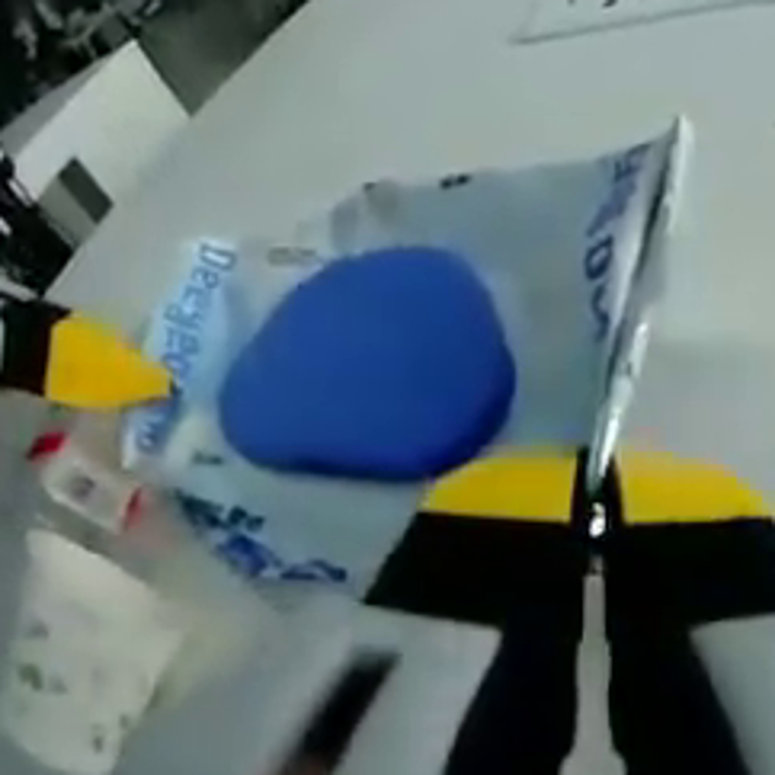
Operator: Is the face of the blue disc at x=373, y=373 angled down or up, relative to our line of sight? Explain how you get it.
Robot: Normal (right, down, forward): (-0.64, -0.40, -0.66)
Result: up
